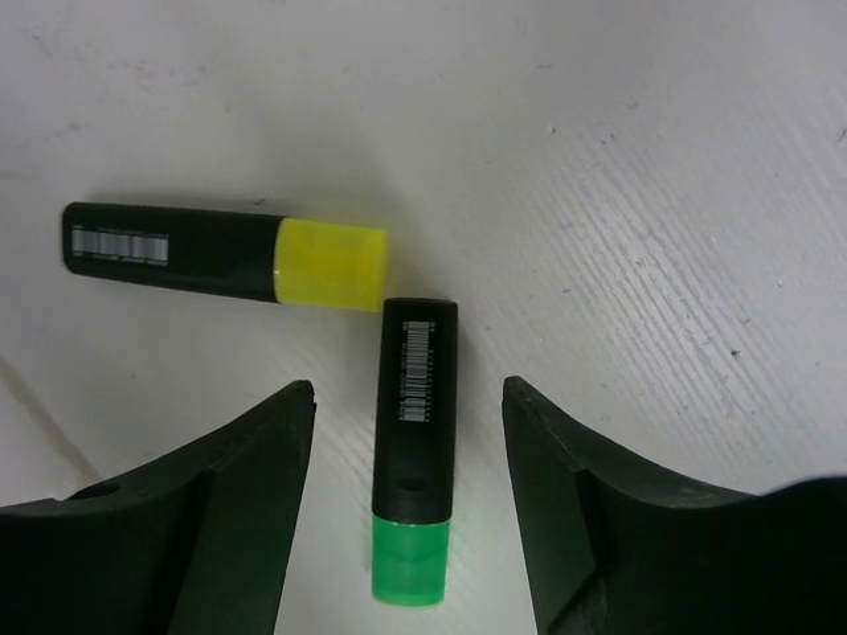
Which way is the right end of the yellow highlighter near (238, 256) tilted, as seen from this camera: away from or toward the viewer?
toward
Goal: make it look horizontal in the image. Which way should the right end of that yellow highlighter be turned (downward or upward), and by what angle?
turn it up by 8°
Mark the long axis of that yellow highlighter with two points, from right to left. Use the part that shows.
(385, 277) and (61, 231)
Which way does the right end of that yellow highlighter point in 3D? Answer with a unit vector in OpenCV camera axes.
x=0.99, y=0.15, z=-0.08
